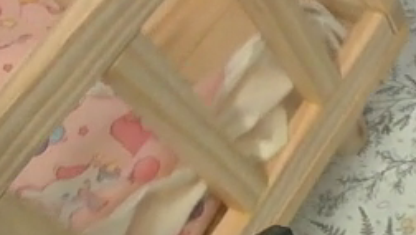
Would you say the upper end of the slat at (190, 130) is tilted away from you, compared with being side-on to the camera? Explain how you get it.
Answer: Ends: upper (117, 53); lower (259, 203)
Axis, lower to upper (right, down, forward): [-0.45, -0.53, -0.72]
Result: No.
